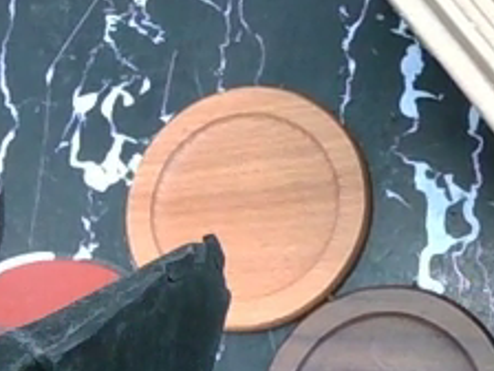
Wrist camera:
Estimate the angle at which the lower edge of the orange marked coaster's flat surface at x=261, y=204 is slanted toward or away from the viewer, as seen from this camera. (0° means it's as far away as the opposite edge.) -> Toward by 14 deg.
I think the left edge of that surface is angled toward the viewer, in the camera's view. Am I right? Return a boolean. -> False
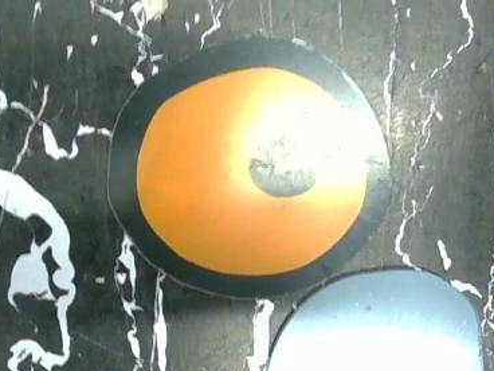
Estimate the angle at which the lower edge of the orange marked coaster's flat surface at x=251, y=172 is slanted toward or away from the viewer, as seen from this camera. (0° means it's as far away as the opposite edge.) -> Away by 3 deg.
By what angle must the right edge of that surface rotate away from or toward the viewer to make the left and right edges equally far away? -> Turn it toward the viewer by 5 deg.
